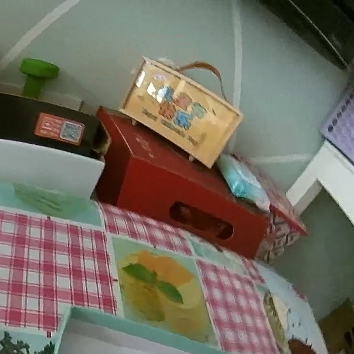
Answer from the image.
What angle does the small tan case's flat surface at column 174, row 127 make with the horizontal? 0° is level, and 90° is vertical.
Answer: 87 deg
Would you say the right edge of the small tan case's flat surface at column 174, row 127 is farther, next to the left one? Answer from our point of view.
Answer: No
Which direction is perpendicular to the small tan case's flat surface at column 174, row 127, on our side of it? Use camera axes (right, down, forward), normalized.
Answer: [-0.22, 0.20, -0.96]
